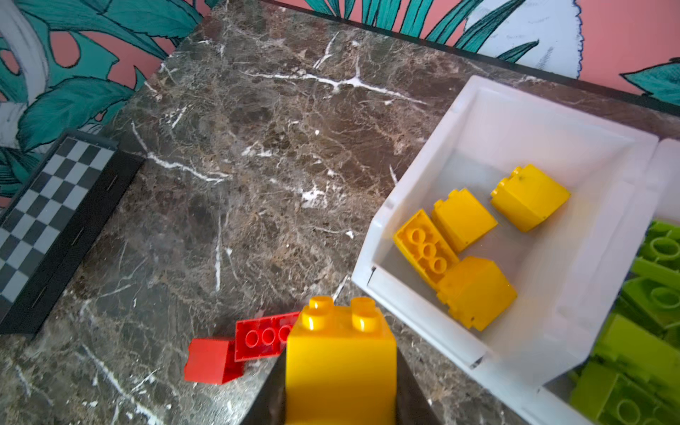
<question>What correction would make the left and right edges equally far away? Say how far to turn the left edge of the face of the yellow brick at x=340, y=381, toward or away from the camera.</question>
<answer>0 degrees</answer>
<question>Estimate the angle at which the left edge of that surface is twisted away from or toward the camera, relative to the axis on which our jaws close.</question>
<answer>Away from the camera by 1 degree</answer>
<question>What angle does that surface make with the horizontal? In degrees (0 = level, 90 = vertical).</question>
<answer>21 degrees</answer>
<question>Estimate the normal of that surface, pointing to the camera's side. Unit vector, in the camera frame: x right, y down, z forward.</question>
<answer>(0.00, -0.06, -1.00)</answer>
